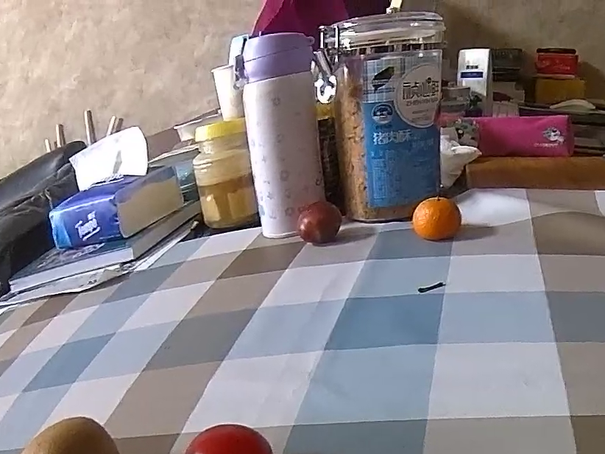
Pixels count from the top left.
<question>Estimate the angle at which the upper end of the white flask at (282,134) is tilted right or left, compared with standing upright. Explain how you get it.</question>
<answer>Ends: upper (281,32); lower (289,237)
Axis, lower to upper (right, down, forward): x=-0.12, y=-0.96, z=-0.23
Up: x=-0.19, y=-0.94, z=-0.29
Result: 4 degrees right.</answer>
